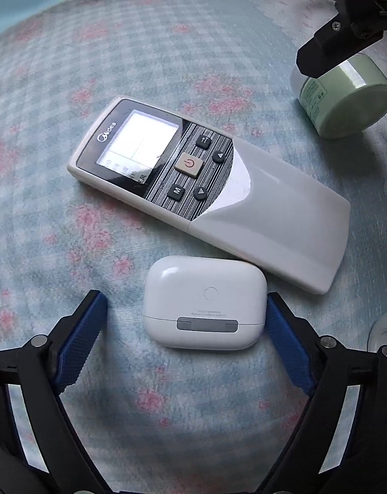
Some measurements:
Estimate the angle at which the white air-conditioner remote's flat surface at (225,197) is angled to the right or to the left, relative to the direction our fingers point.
0°
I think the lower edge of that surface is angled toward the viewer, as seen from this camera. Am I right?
yes
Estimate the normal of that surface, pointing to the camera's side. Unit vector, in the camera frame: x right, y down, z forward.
x=0.05, y=-0.11, z=-0.99
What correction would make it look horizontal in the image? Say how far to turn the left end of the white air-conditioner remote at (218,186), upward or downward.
turn it down by 26°
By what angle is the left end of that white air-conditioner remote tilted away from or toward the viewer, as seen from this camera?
away by 2°
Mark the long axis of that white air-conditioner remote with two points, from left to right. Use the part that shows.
(82,129) and (346,258)
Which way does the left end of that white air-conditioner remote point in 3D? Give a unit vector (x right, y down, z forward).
x=-0.90, y=-0.45, z=0.00
